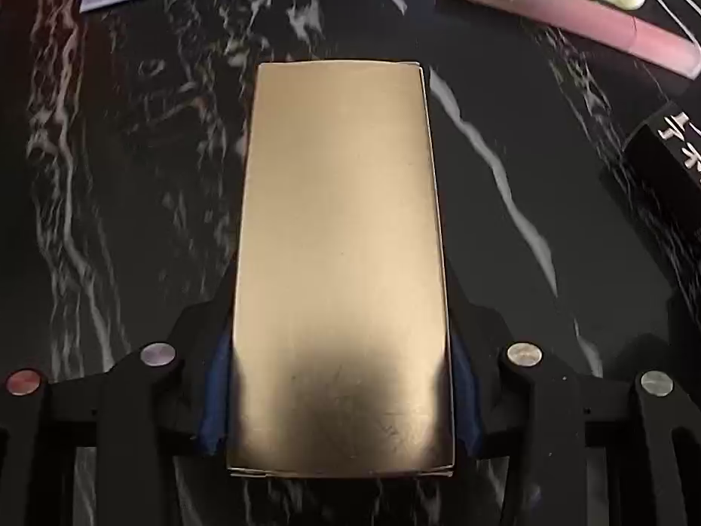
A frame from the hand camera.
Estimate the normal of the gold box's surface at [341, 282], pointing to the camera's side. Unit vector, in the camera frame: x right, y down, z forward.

x=0.03, y=-0.29, z=-0.96

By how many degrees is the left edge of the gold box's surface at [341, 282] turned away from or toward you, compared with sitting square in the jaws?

Away by 1 degree

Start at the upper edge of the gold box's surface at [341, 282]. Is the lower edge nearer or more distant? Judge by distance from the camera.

Nearer

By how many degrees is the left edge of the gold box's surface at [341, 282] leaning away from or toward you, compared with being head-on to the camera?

Toward by 1 degree

